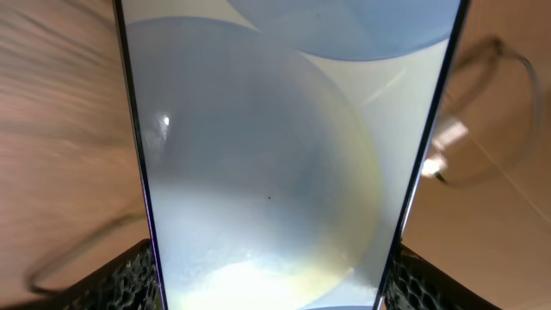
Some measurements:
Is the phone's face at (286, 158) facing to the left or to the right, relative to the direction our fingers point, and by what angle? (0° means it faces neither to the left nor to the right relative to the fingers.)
2 deg left
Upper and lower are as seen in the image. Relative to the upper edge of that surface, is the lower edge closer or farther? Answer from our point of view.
farther
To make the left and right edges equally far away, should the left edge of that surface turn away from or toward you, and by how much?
0 deg
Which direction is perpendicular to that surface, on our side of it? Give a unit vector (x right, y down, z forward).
[-0.04, 0.35, -0.94]
